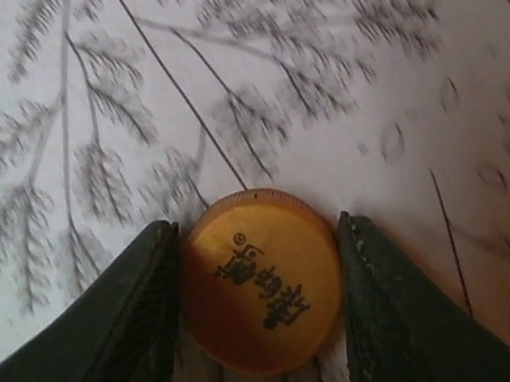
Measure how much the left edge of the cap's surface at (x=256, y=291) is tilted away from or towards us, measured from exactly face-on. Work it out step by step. Normal (right, down, forward): x=-0.01, y=0.16, z=-0.99
Result: 0 degrees
